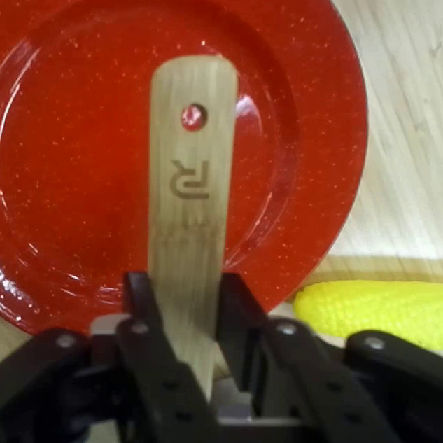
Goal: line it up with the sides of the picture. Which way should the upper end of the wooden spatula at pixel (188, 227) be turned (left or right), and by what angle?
0°
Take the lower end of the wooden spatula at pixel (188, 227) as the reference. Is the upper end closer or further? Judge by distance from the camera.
Closer
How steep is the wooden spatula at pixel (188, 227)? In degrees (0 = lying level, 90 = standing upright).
5°
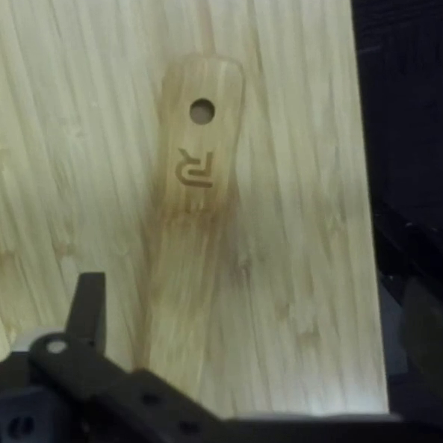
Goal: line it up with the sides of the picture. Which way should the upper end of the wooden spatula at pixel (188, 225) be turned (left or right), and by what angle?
Turn it left by 6°
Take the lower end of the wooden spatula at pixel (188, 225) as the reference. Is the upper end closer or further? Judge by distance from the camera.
Closer
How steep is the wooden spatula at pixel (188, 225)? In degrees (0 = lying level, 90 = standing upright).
1°
